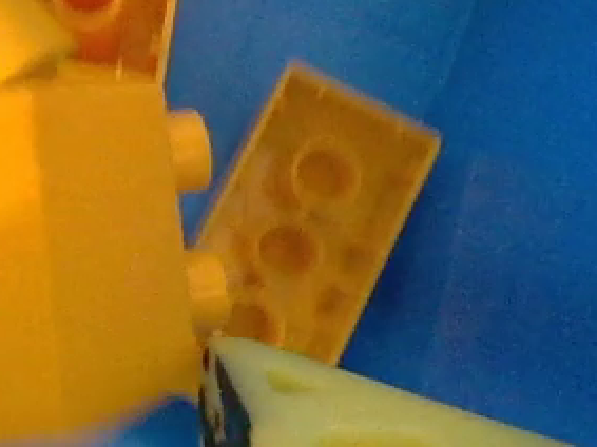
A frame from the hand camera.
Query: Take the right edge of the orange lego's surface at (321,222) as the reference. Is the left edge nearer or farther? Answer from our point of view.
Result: Nearer.
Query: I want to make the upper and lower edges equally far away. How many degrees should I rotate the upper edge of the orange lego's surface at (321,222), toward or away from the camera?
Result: Turn it 3° toward the camera.
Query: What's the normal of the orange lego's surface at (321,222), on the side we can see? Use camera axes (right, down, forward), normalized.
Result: x=0.12, y=-0.05, z=-0.99
